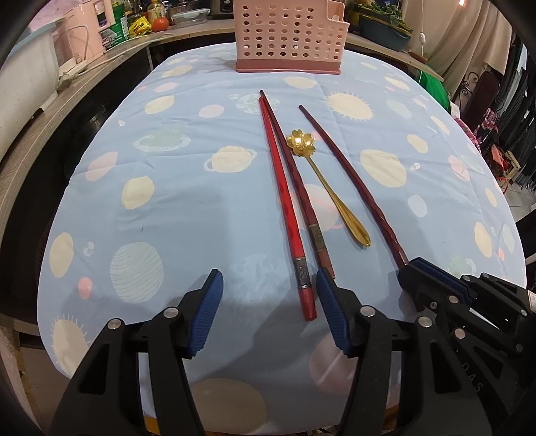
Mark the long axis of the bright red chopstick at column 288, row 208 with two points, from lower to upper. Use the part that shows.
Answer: column 311, row 320 and column 260, row 97
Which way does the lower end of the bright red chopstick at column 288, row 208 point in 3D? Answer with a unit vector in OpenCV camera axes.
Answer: x=0.15, y=0.87, z=-0.47
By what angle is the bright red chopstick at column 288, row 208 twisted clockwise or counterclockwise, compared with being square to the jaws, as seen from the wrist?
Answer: 12° counterclockwise
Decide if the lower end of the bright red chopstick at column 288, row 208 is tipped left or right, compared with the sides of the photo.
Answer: right
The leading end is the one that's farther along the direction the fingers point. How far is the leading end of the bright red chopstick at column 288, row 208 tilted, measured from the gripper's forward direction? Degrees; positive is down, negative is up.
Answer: -46
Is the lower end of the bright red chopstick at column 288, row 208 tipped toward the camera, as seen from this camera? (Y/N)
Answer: Y
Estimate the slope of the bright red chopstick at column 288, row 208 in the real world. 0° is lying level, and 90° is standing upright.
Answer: 0°
